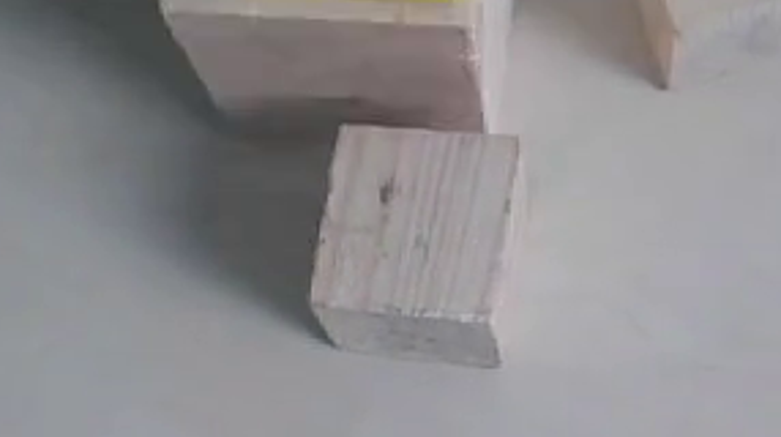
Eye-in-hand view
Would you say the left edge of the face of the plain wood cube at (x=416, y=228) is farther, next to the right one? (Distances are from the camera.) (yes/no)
Yes.
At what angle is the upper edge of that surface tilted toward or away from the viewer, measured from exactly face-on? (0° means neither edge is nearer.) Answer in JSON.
{"direction": "away", "degrees": 19}
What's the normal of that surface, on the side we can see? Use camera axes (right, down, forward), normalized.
x=-0.16, y=-0.33, z=-0.93
